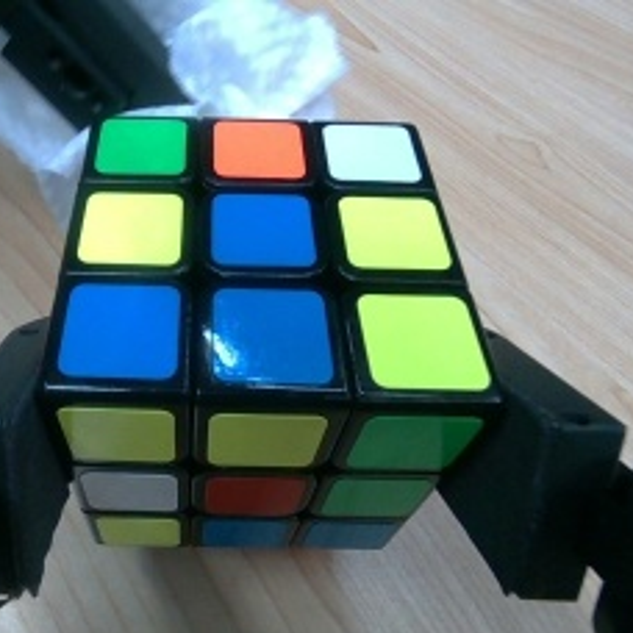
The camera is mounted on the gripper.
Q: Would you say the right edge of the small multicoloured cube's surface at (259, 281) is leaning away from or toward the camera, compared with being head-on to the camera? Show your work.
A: Normal (right, down, forward): x=0.18, y=-0.61, z=-0.77
Result: Away.
